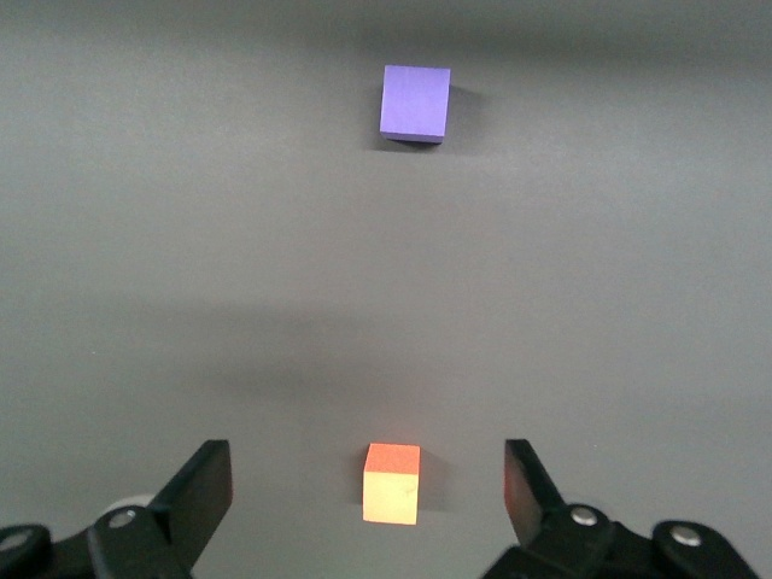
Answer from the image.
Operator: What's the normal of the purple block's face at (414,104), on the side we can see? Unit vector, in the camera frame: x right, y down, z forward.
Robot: x=-0.14, y=0.23, z=-0.96
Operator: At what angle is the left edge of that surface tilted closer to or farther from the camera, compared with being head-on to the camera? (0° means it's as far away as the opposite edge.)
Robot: 5 degrees farther.
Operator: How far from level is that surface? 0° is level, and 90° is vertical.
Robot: 4 degrees.
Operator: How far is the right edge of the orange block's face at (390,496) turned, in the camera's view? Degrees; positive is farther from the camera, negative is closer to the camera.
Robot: -5
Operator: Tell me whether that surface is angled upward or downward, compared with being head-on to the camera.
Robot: Down.
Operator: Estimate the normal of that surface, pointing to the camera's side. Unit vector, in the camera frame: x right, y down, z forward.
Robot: x=-0.08, y=0.18, z=-0.98
